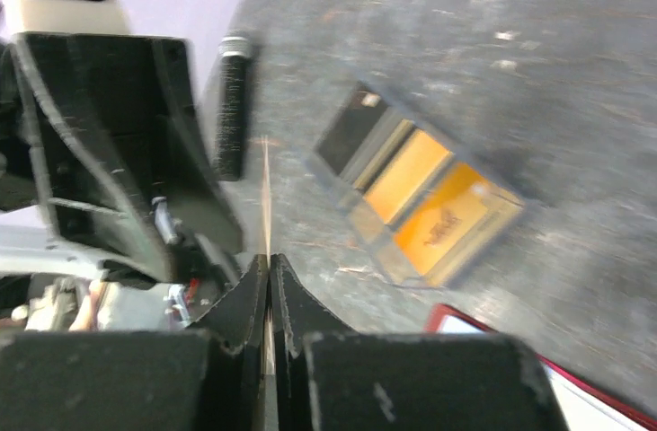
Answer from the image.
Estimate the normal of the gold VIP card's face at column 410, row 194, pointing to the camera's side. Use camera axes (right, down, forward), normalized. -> x=-0.69, y=-0.16, z=-0.71
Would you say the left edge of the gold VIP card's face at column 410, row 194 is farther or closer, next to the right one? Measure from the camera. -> farther
